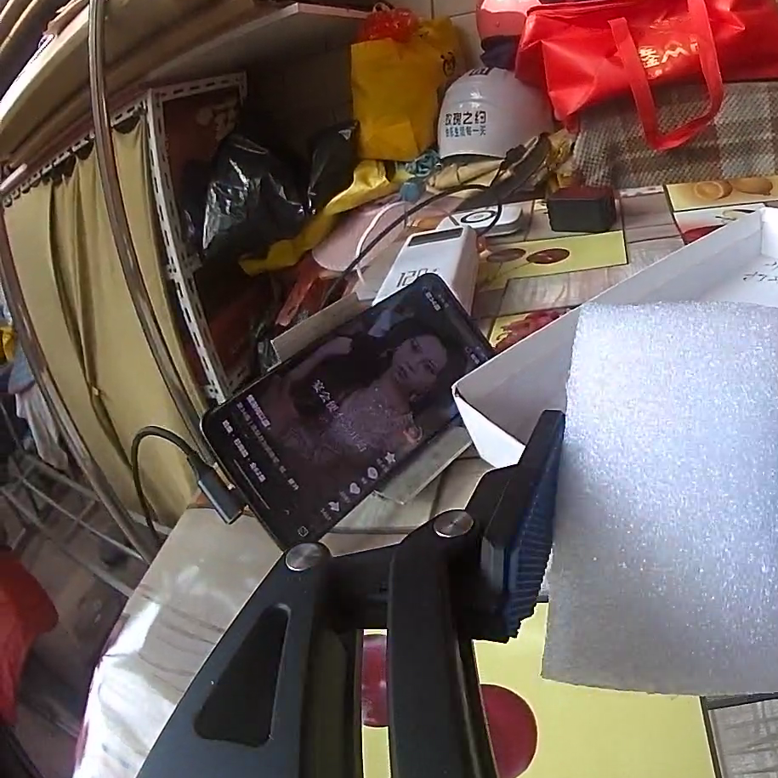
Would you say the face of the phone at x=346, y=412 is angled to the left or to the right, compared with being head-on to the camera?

Right.

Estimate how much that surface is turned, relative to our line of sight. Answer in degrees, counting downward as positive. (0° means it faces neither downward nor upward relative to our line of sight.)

-16

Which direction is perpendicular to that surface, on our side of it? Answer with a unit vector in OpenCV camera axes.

x=0.28, y=-0.31, z=-0.91

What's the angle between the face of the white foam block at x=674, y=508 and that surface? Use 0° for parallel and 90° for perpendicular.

45°.

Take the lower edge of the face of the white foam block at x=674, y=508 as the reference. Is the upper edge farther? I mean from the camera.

Yes.

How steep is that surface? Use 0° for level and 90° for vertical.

29°.

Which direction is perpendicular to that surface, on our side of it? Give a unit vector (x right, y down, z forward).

x=-0.46, y=-0.41, z=-0.79

